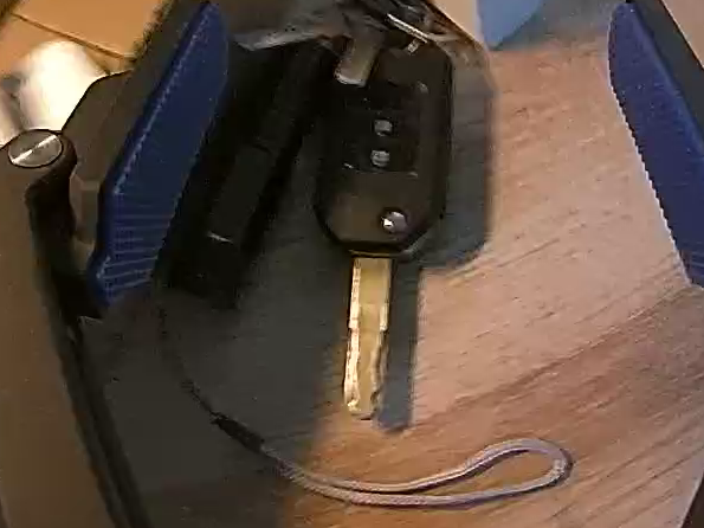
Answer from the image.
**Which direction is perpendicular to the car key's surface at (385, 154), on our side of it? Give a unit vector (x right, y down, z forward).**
(-0.21, -0.24, -0.95)

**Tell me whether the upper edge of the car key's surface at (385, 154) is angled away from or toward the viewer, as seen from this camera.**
away

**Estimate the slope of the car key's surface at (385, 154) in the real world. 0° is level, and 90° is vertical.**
1 degree

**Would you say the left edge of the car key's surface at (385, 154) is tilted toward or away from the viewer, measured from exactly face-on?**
away

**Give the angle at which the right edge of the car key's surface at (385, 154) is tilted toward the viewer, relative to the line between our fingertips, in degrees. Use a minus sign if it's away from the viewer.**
8

